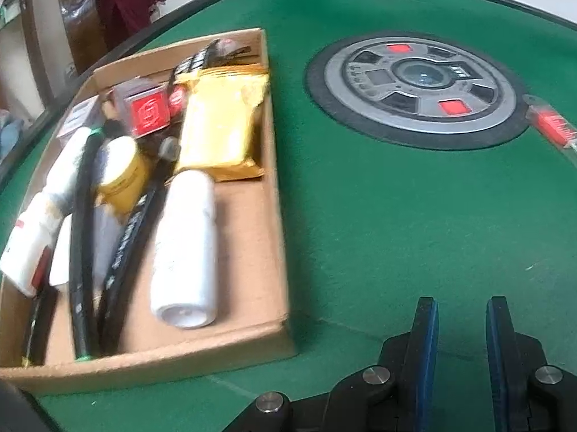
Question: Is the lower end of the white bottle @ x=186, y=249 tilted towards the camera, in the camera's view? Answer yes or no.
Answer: yes

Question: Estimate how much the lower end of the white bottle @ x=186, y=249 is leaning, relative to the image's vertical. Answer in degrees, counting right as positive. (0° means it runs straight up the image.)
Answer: -3

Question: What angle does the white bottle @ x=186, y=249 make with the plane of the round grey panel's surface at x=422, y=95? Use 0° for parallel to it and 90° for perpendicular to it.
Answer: 1 degree

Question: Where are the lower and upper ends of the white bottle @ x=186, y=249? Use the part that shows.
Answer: x=187, y=329 and x=194, y=170

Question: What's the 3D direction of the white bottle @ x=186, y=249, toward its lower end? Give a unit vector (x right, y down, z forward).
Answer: [0.10, 0.78, -0.62]

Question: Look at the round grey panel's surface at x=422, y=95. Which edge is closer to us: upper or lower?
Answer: lower

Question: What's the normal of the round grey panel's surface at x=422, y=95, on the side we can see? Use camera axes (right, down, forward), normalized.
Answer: [-0.13, -0.62, -0.77]

